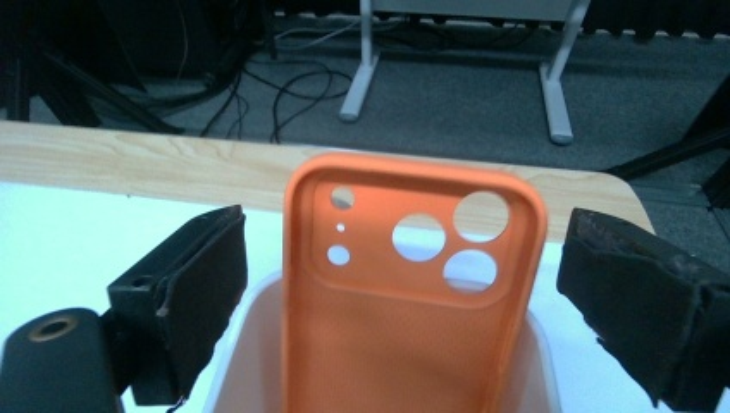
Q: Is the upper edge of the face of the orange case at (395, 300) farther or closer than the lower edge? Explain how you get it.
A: Normal (right, down, forward): [-0.13, 0.26, -0.96]
Result: Closer.
